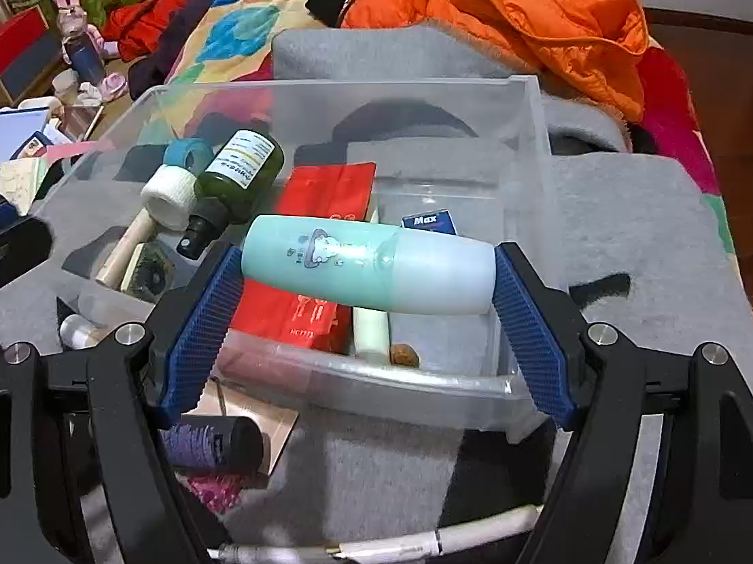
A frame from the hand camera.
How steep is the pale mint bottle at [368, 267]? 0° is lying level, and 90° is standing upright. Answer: 8 degrees
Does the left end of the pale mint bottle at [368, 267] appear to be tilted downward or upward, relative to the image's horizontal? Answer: up
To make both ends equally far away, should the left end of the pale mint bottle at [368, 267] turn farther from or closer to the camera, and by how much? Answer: turn it 5 degrees closer to the camera
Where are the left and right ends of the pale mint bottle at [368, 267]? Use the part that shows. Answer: [243, 242] and [494, 284]
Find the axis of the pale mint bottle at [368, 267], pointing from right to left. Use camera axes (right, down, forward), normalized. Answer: (-0.98, -0.17, 0.06)
